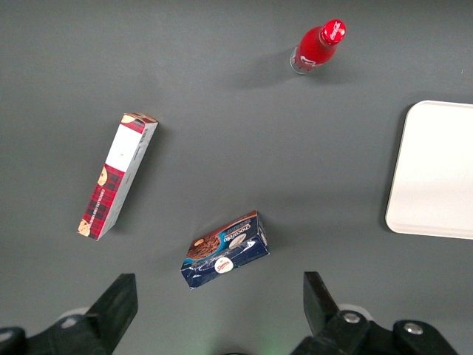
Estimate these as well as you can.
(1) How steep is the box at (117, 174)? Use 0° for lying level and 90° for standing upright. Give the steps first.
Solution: Ends: lower (93, 239); upper (140, 112)
Axis, upper to lower (right, down, forward): [-0.43, 0.87, 0.23]
Up: [-0.01, 0.20, -0.98]
Result: 3 degrees.
